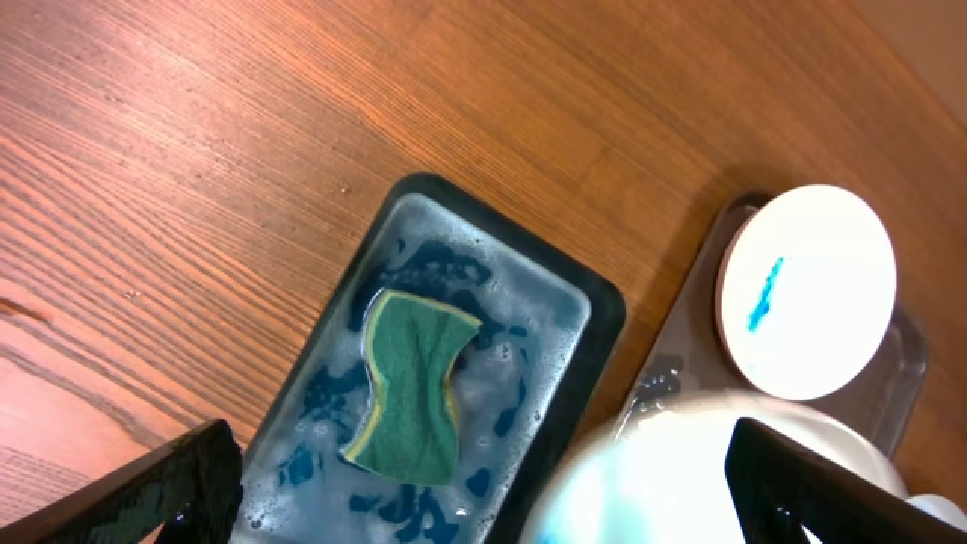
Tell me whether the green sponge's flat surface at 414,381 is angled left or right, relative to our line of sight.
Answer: right
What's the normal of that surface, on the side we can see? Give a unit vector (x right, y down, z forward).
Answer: [0.38, -0.13, -0.92]
